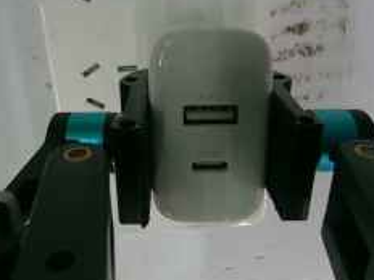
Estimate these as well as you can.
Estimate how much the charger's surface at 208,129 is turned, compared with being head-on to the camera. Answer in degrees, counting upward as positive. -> -19
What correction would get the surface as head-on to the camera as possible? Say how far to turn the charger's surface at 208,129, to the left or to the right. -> Turn it to the left by 6°.
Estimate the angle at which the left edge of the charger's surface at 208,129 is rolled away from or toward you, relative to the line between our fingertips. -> Away from me by 1°.
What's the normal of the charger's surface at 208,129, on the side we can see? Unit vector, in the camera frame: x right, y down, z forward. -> x=0.04, y=0.35, z=-0.94
